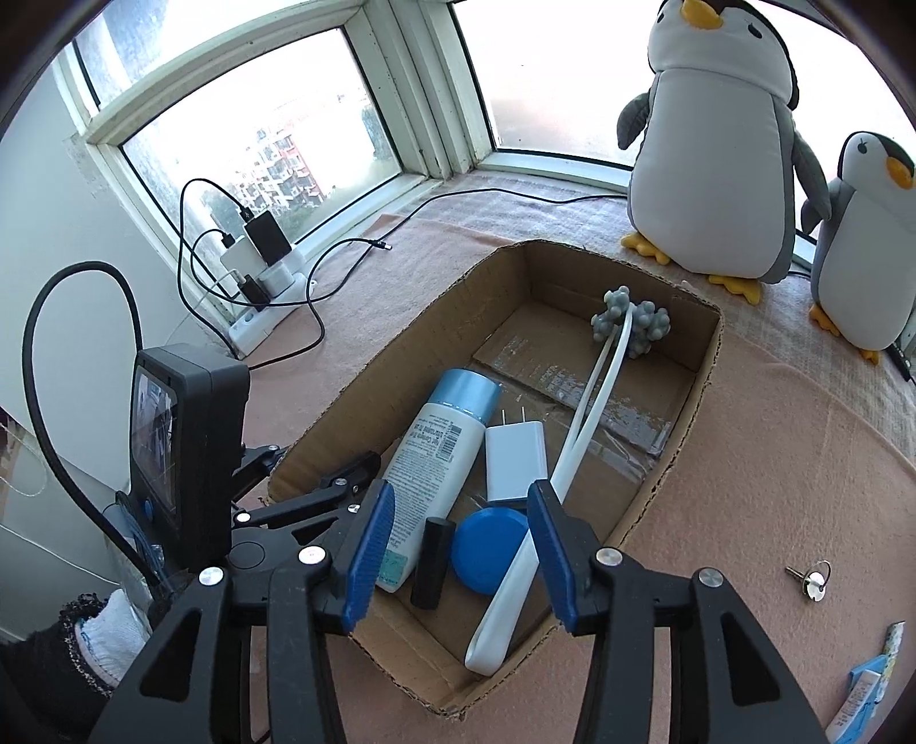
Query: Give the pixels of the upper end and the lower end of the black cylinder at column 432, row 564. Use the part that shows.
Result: column 442, row 518 and column 422, row 609
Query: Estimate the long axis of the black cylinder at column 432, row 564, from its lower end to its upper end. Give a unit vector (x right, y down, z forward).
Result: (0.21, -0.97, 0.15)
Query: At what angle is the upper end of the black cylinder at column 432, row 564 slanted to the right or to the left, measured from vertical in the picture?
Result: right by 12°
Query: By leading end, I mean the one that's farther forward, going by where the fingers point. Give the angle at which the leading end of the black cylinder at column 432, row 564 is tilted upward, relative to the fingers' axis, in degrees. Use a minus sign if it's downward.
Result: 70
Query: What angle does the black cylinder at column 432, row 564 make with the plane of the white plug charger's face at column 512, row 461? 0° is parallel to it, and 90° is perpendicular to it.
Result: 24°
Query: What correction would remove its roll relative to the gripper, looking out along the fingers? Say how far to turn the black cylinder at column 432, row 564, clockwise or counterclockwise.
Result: turn it CCW by 13°
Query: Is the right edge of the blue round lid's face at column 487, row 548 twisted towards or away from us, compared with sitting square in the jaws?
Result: towards
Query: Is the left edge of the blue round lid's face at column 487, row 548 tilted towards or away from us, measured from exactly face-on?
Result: away
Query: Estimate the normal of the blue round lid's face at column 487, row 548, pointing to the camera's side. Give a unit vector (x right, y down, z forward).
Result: (-0.31, -0.56, -0.77)
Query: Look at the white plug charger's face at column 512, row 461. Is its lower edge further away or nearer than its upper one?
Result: nearer
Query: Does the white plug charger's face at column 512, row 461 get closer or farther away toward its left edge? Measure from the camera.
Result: farther away
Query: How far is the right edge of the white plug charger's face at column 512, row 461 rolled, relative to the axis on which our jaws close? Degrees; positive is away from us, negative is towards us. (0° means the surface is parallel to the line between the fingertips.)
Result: -15
